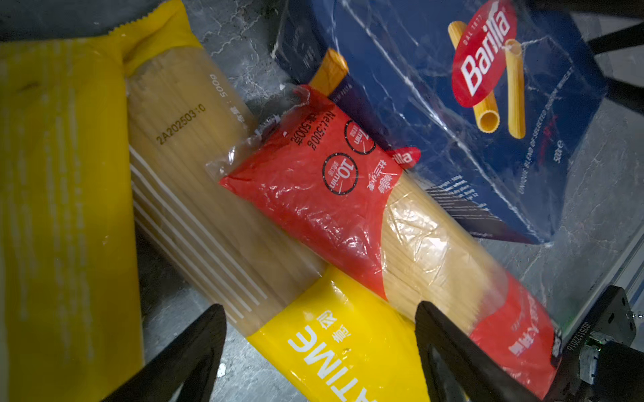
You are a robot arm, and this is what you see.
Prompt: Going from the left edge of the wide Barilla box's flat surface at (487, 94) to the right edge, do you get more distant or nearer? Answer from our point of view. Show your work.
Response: Normal (right, down, forward): x=0.34, y=-0.03, z=-0.94
Result: More distant

